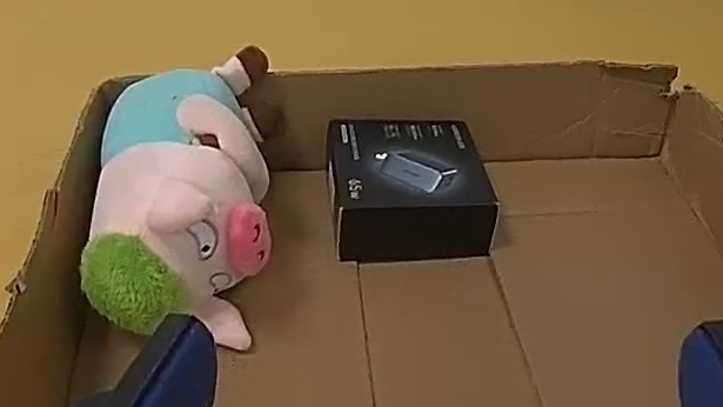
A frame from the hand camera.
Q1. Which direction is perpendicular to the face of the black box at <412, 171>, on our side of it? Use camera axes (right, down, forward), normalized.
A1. x=0.07, y=-0.78, z=-0.63

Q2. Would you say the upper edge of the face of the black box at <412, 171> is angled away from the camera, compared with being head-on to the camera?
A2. Yes.

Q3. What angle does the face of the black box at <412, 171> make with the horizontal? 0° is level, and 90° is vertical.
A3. 2 deg.

